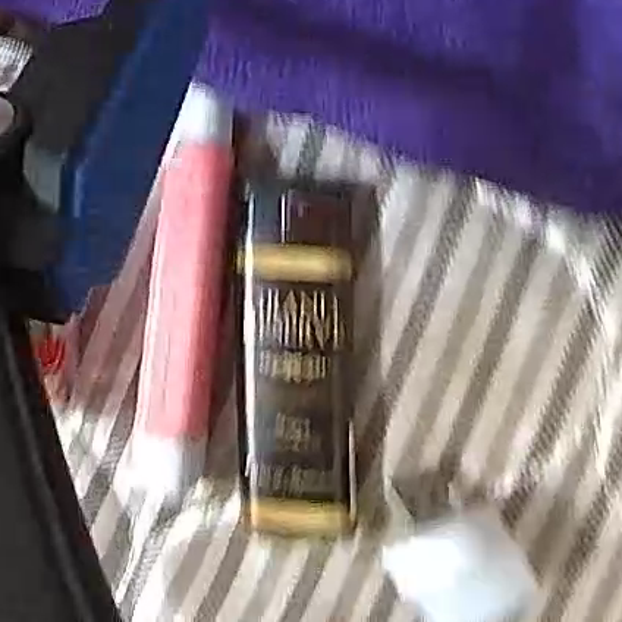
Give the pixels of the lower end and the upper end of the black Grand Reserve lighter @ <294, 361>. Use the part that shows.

<292, 536> and <300, 183>

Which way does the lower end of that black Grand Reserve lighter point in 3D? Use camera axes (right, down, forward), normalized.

[-0.04, 0.99, 0.10]

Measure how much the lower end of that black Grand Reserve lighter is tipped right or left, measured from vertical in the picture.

1° left

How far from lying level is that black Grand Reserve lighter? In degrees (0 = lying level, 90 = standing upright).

1°

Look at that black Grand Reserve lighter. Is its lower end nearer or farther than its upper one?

Farther

